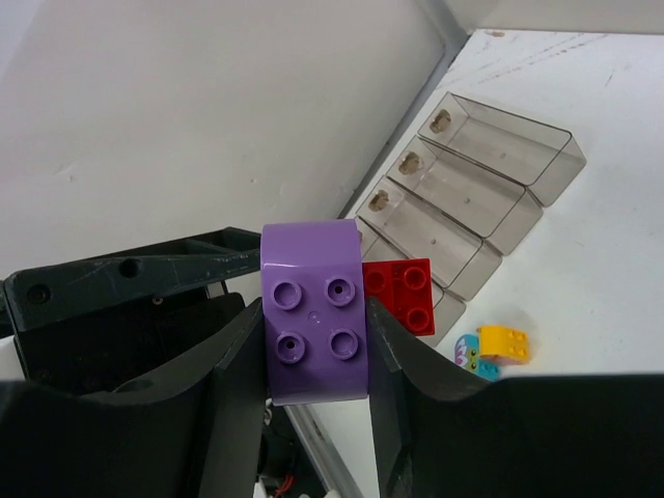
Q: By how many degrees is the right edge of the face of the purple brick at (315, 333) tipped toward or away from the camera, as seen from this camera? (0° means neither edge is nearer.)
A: Away from the camera by 1°
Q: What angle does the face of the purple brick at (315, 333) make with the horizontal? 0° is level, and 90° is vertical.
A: 53°
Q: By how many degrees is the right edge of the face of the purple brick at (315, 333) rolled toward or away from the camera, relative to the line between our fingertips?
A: Away from the camera by 4°
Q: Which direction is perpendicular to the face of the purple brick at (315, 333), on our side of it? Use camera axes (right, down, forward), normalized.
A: x=0.05, y=-0.05, z=-1.00
